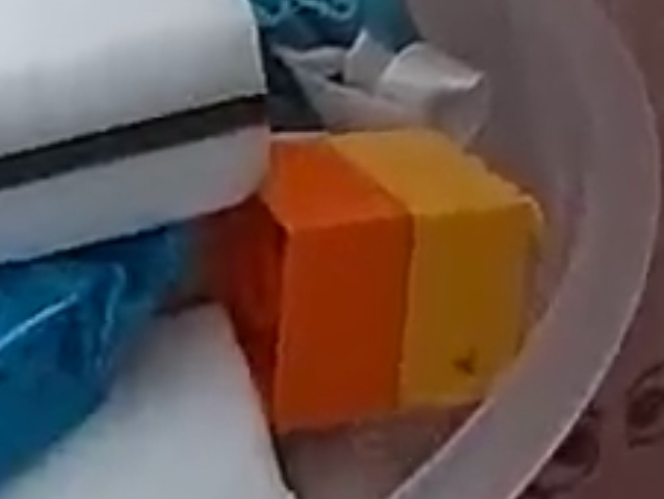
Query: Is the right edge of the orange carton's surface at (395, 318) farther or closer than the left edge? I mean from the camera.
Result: Farther
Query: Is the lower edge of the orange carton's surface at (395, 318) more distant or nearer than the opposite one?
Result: More distant
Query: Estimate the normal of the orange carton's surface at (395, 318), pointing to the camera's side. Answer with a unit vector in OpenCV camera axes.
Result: [0.30, 0.32, -0.90]
